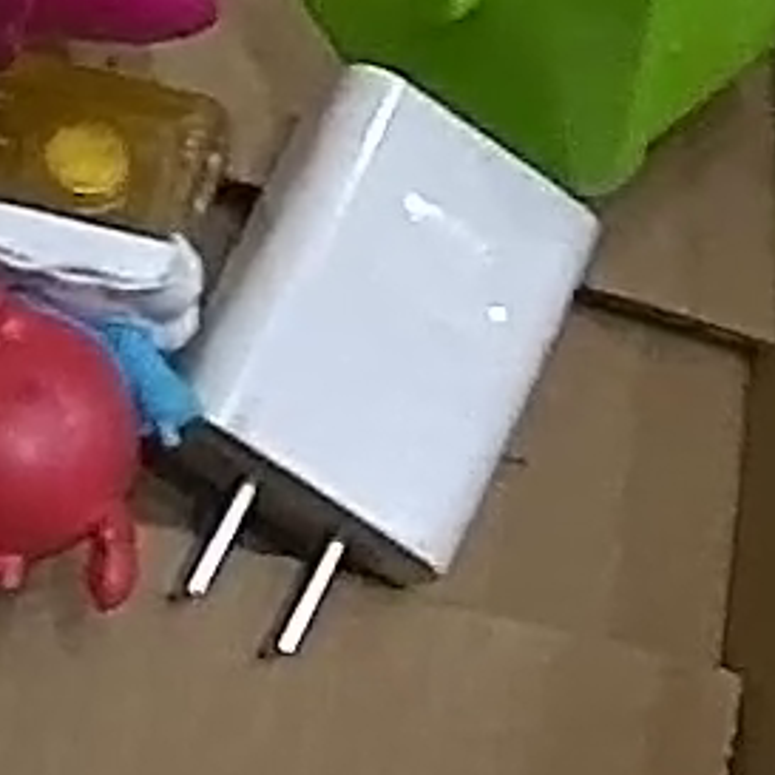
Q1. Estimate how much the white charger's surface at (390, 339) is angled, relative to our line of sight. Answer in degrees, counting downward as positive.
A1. -8

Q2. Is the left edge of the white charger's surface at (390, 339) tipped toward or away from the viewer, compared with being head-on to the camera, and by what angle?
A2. 25 degrees toward the viewer

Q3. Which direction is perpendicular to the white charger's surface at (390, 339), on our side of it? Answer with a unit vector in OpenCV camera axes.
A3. (0.42, -0.10, -0.90)

